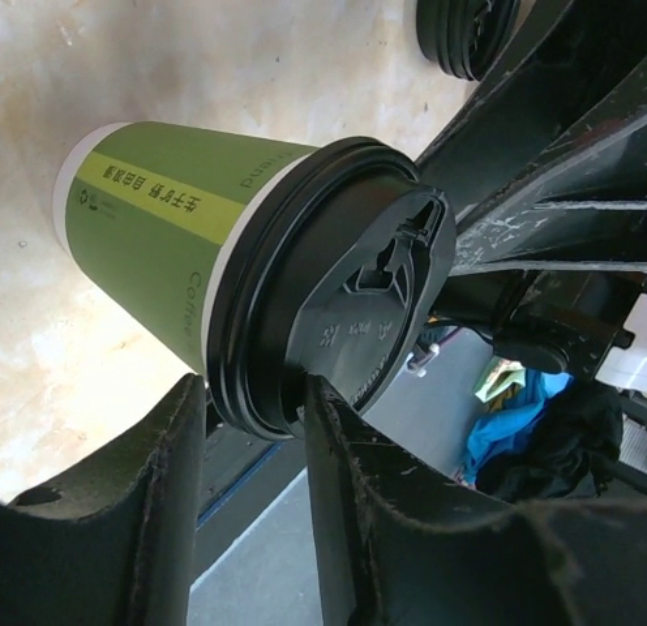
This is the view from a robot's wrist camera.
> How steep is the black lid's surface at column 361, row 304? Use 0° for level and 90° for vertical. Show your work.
Normal (right, down, forward): [0.74, 0.44, -0.51]
Up: [0.79, 0.38, -0.49]
Result: 5 deg
